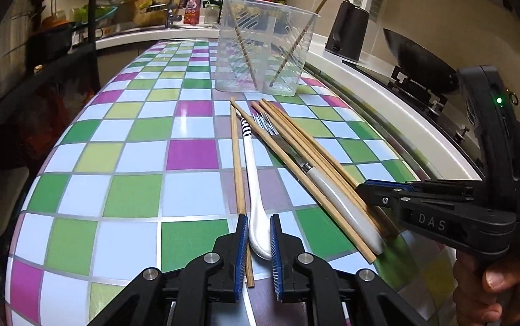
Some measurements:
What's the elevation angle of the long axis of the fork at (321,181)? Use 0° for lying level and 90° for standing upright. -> 4 degrees
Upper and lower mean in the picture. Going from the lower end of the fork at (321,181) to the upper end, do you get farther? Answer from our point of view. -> yes
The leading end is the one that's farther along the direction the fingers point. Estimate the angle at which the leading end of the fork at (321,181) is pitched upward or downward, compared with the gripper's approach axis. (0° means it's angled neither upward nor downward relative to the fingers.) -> upward by 29 degrees
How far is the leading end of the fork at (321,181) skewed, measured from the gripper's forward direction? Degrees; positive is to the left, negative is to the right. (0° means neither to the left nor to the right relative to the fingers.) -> 32
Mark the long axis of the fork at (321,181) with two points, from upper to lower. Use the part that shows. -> (253,115) and (384,250)
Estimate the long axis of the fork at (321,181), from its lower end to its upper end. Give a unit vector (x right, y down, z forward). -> x=-0.48, y=-0.60, z=0.64
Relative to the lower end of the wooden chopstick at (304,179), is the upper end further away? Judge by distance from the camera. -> yes
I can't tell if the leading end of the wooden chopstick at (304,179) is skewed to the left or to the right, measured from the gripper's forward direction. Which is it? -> to the left
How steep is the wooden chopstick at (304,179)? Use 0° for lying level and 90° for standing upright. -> 0 degrees
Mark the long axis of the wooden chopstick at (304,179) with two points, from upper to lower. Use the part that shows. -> (230,100) and (373,261)
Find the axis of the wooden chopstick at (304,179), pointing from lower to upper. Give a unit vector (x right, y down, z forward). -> x=-0.51, y=-0.64, z=0.58
